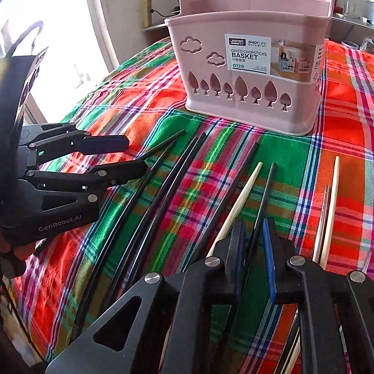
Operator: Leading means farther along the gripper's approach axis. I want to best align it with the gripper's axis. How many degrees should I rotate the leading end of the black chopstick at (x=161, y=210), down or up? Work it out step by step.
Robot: Ends: upper (x=205, y=133); lower (x=127, y=291)
Axis, lower to upper (right, down, forward): [0.44, -0.83, 0.36]
Fingers: [0.31, -0.32, 0.90]
Result: Turn it down by 42 deg
